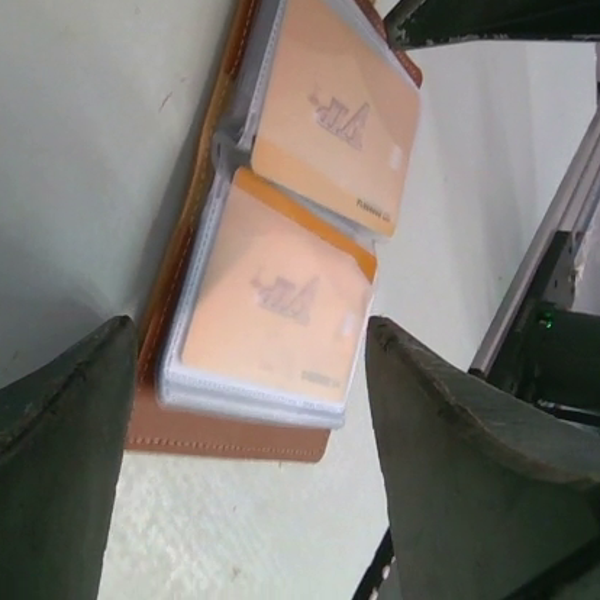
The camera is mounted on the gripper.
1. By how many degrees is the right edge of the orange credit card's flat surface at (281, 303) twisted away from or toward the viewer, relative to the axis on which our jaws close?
47° away from the viewer.
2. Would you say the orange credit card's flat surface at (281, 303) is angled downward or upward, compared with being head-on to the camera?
Downward.
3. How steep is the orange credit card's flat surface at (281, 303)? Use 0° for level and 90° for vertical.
4°.
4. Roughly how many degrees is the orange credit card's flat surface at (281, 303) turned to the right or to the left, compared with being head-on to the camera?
50° to the right.
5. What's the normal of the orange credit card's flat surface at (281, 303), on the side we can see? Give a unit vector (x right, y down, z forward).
x=0.78, y=0.18, z=-0.61
